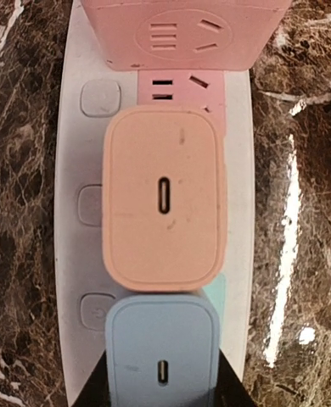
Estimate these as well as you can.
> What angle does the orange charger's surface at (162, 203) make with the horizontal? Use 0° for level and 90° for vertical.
4 degrees
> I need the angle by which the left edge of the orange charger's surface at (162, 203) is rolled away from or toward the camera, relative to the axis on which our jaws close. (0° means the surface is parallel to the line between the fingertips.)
3 degrees toward the camera
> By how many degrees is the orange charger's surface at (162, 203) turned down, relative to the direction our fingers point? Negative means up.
-26
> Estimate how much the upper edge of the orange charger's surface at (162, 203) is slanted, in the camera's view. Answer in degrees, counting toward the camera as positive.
-3
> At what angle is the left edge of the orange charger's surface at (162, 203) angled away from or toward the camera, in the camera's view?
3 degrees toward the camera
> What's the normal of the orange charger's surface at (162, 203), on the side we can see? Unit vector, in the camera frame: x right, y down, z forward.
x=0.06, y=-0.04, z=-1.00
